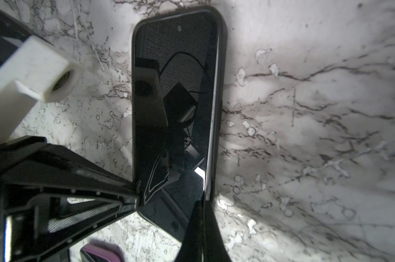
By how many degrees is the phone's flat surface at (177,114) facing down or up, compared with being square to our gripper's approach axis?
18° up

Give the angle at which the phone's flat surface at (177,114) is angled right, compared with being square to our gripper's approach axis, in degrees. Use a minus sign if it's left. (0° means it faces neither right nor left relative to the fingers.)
-27

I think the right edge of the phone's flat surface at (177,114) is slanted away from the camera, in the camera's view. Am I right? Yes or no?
no

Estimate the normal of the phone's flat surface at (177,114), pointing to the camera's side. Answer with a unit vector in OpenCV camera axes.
[-0.46, 0.16, -0.87]

